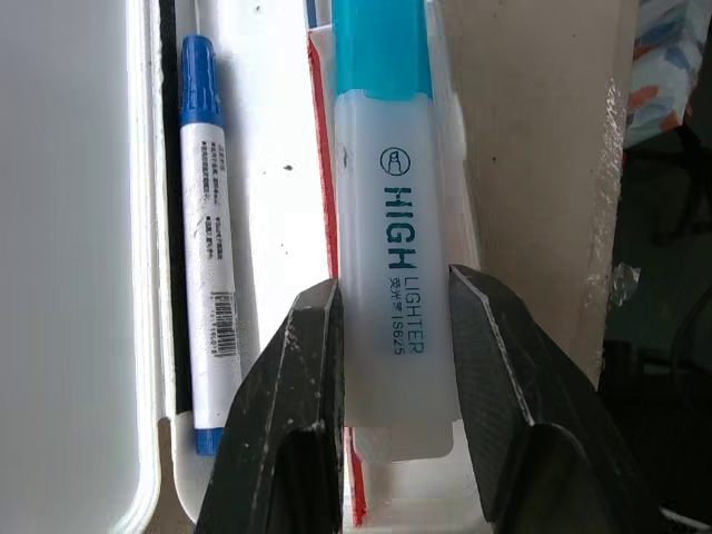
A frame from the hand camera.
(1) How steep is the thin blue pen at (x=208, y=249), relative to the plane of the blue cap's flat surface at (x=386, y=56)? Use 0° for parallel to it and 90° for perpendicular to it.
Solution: 2°
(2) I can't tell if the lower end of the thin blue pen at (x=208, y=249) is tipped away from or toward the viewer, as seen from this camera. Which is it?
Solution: toward the viewer
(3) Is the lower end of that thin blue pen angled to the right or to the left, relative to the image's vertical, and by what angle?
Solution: 3° to the right
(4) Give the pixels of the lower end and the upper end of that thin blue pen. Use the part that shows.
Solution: (x=220, y=454) and (x=197, y=34)
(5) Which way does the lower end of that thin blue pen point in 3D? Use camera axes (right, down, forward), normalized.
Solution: [0.11, 0.98, -0.18]
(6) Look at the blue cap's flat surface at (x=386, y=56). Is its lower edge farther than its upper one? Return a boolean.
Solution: false
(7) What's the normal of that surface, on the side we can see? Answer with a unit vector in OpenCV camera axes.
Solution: [0.04, -0.23, -0.97]
